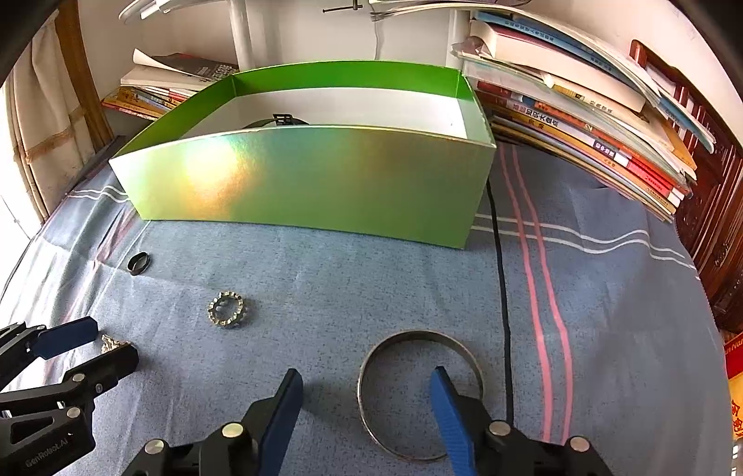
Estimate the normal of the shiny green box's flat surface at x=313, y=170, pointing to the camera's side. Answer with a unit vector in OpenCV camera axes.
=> (-0.18, 0.71, -0.68)
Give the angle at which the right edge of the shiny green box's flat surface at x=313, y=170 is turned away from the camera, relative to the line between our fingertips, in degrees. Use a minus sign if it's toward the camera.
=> -11
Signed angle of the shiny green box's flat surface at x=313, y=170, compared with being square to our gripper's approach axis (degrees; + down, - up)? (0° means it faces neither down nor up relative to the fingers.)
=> 44
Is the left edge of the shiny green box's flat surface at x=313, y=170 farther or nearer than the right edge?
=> Farther
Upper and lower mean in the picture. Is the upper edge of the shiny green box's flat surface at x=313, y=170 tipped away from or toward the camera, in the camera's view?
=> Toward
